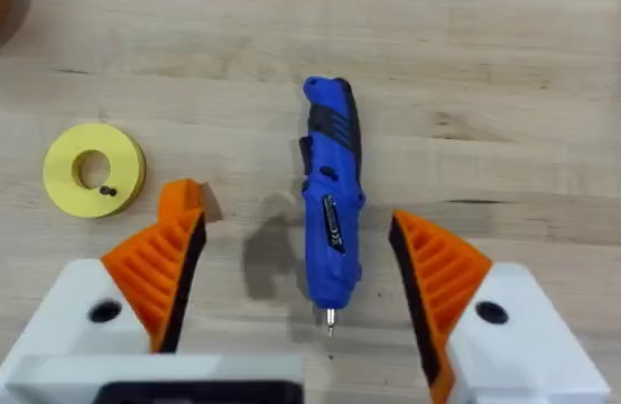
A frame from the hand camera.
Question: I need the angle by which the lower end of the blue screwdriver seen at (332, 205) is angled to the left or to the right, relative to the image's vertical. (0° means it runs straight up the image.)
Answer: 0 deg.

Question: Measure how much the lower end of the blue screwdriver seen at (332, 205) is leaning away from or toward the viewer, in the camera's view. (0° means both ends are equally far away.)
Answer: Toward by 7 deg.

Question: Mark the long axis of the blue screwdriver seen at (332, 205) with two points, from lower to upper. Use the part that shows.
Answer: (331, 336) and (333, 76)

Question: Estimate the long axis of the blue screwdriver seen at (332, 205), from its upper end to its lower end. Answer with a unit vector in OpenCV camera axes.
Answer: x=-0.02, y=0.99, z=-0.13

